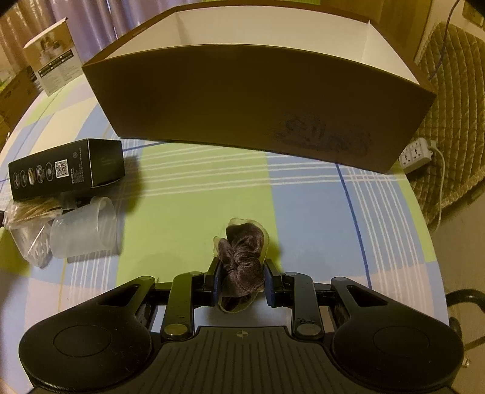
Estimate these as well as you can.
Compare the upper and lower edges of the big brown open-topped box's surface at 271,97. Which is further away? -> Lower
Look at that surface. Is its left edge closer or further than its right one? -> Further
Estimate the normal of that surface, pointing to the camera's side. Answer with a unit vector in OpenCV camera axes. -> [-0.22, 0.85, -0.48]
